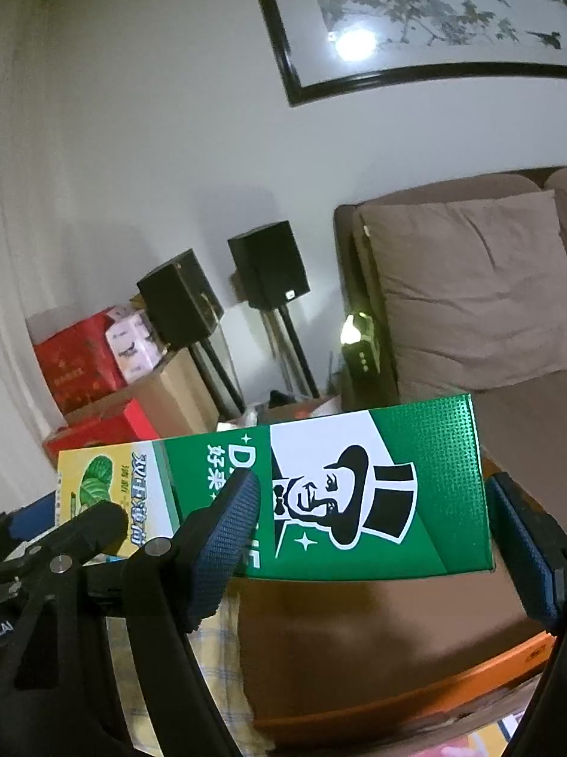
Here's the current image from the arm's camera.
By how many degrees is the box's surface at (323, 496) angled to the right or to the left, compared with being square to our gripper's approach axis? 18° left
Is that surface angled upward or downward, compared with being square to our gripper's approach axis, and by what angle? 34° up
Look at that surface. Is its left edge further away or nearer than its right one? further away
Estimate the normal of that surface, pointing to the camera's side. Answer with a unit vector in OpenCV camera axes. (-0.47, -0.32, -0.83)
